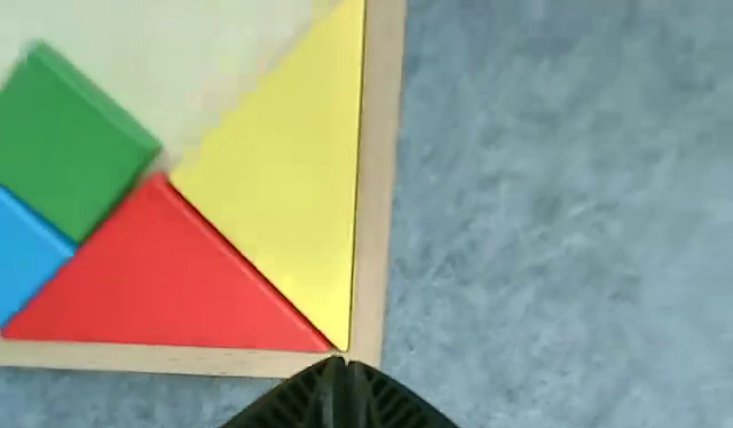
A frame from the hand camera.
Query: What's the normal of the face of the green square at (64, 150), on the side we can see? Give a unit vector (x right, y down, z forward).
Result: [-0.04, 0.20, -0.98]
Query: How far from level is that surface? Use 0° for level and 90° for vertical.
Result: 2 degrees
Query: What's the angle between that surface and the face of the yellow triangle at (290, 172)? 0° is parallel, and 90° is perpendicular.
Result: 6 degrees
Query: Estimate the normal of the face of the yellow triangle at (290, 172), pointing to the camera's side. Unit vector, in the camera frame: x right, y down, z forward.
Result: [0.03, 0.14, -0.99]
